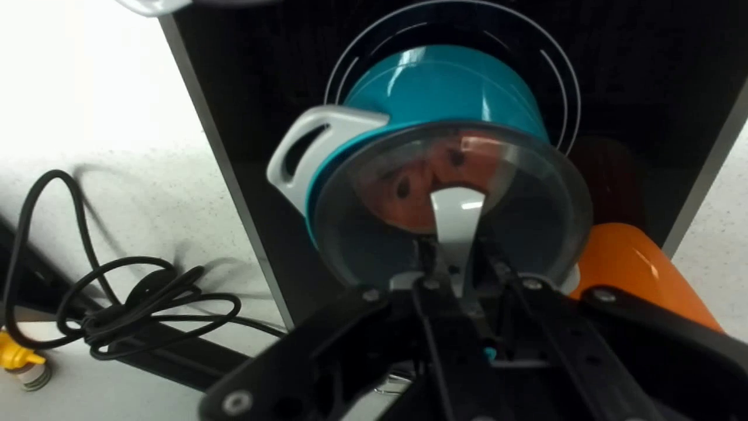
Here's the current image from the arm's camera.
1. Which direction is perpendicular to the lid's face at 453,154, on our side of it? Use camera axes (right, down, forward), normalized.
(-0.12, 0.62, -0.78)
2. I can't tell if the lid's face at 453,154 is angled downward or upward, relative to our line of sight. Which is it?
Down.
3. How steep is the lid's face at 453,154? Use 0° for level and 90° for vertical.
4 deg.
